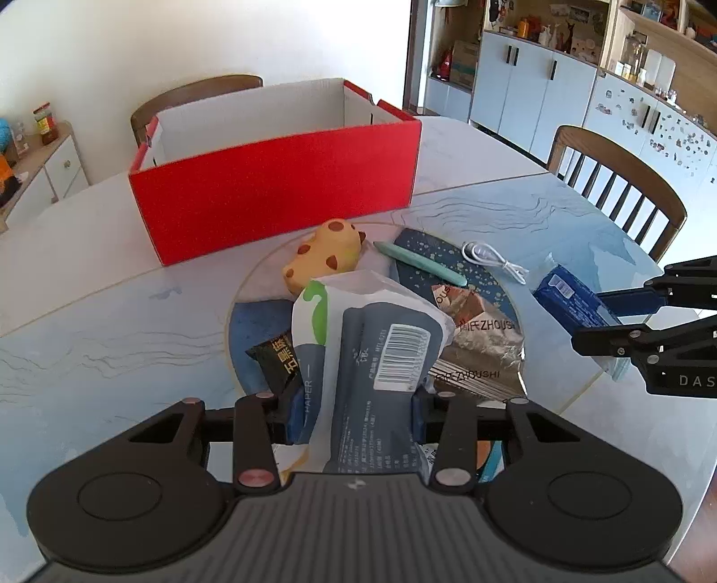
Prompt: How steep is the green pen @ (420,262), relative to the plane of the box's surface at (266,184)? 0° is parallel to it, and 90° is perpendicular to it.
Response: 55°

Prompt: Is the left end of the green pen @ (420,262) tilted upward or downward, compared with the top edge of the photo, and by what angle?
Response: 24° up

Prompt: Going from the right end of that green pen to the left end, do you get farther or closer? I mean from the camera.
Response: Farther

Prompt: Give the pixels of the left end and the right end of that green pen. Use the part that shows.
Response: (373,242) and (467,283)

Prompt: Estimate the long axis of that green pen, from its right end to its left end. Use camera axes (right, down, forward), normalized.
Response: x=-0.84, y=-0.41, z=0.35

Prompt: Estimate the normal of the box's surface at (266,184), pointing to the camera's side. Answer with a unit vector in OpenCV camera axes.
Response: x=0.39, y=0.72, z=-0.57

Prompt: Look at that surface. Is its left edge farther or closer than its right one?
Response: Closer

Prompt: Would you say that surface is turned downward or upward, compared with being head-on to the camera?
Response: Down

